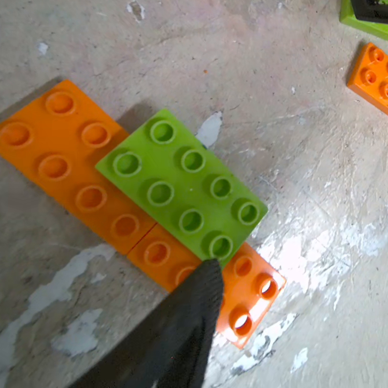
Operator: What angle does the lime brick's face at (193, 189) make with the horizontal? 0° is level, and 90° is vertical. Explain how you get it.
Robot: Normal (right, down, forward): (0.11, 0.04, -0.99)
Up: (0.09, 0.05, -0.99)
Result: 1 degree
